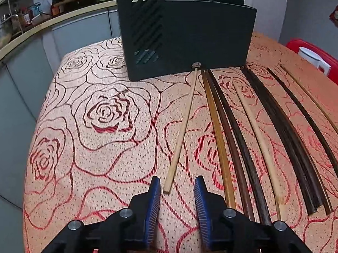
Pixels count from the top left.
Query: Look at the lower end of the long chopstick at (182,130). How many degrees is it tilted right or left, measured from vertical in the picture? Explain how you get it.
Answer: Ends: lower (166,193); upper (198,67)
Result: left by 14°
